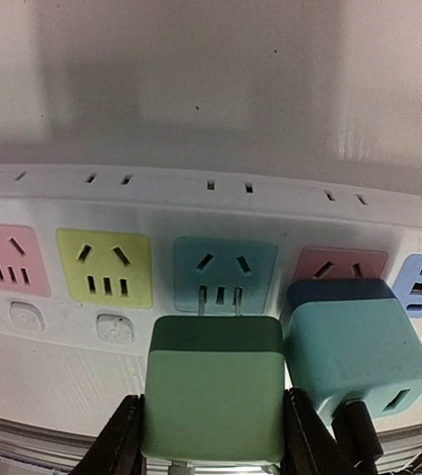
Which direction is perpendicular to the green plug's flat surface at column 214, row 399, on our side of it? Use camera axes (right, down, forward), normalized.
[-0.05, -0.65, -0.76]
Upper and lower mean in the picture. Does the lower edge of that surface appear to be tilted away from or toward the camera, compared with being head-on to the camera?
toward
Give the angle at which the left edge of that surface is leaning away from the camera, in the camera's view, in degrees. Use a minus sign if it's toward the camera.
2
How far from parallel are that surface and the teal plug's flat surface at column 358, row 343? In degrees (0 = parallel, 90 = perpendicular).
10 deg
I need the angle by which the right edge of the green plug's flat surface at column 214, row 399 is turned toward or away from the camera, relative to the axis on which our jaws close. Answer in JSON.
{"direction": "toward", "degrees": 2}
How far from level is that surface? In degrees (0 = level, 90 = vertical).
73 deg
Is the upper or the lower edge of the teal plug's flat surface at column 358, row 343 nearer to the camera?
lower
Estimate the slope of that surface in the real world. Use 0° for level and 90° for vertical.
83 deg
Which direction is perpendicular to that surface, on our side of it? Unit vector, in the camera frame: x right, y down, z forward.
[0.01, -0.76, -0.64]
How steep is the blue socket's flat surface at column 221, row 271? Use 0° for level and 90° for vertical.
0 deg
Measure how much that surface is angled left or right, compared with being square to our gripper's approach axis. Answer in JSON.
{"direction": "left", "degrees": 2}
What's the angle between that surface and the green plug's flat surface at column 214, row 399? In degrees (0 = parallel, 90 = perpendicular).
73 deg
